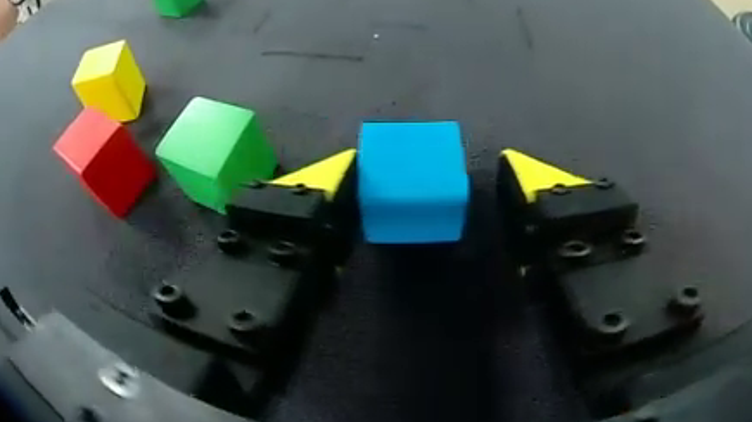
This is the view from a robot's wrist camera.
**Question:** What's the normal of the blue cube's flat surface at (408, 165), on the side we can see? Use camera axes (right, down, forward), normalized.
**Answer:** [-0.09, -0.52, -0.85]

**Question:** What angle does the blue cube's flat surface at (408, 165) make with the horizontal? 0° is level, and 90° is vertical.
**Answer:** 4°

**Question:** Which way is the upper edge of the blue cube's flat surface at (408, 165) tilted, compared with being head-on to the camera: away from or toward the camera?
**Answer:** away

